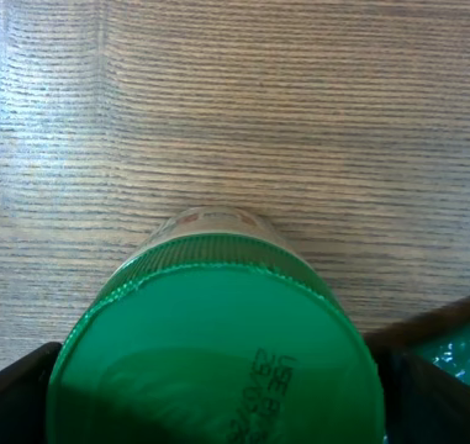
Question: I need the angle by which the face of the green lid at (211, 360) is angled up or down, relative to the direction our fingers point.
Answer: 19 deg up

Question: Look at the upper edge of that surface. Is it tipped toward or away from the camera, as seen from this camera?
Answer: Toward

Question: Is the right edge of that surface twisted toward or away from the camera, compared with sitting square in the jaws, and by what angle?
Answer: 1 deg away

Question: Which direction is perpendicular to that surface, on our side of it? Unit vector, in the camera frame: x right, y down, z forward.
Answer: x=0.04, y=0.13, z=-0.99

